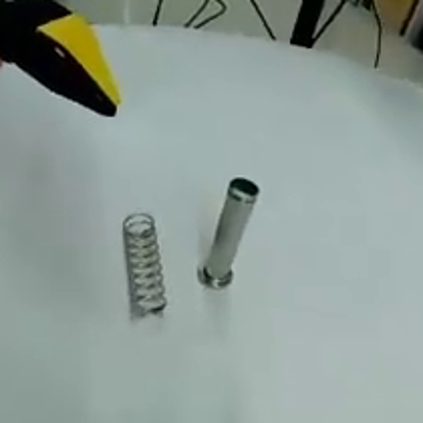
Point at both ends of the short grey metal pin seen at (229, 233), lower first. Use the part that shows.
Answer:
(211, 287) and (247, 179)
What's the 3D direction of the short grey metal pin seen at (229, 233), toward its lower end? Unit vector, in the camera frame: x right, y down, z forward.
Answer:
x=-0.21, y=0.75, z=0.63
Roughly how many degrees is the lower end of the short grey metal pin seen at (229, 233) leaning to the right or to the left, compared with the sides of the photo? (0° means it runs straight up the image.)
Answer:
19 degrees left
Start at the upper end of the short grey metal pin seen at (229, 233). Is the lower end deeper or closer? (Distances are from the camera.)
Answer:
deeper
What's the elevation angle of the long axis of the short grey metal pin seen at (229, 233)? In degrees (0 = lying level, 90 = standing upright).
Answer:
88 degrees
